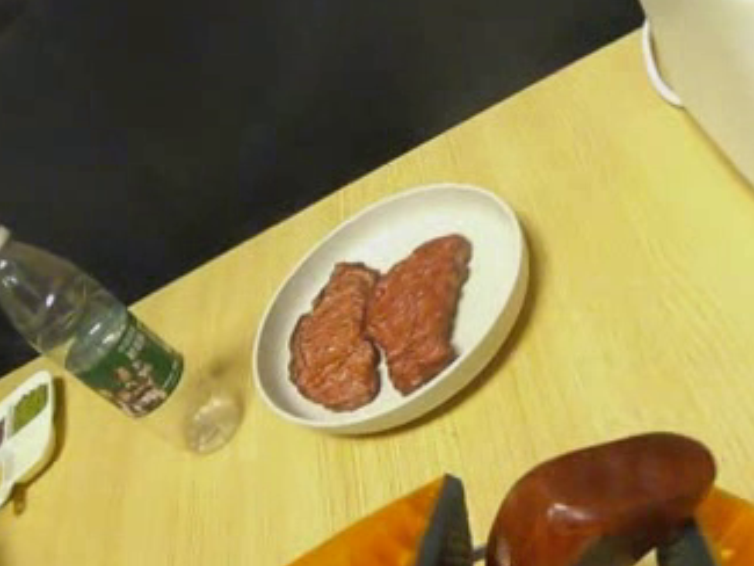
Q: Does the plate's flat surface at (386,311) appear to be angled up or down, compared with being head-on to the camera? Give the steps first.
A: Normal (right, down, forward): [-0.54, -0.61, -0.58]
Result: up
